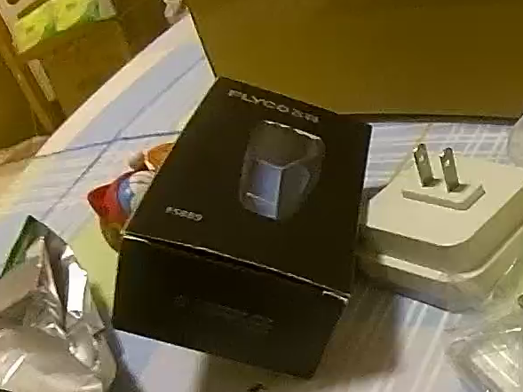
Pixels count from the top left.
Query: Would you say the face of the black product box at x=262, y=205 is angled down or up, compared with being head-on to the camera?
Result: up
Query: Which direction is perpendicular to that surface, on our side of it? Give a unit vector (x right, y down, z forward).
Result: (0.27, -0.78, -0.56)
